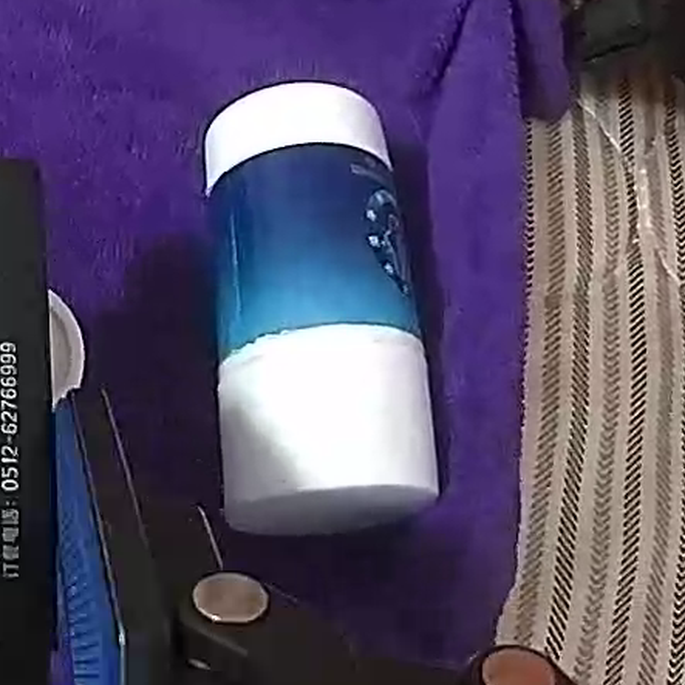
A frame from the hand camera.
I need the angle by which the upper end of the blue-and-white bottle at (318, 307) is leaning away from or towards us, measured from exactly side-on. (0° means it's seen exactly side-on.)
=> away by 26°
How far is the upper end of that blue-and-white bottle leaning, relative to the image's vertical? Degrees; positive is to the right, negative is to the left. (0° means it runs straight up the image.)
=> -6
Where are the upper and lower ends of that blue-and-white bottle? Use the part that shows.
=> (289, 81) and (334, 534)
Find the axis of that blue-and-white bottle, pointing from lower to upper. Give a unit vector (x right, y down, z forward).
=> [-0.11, -0.92, 0.38]
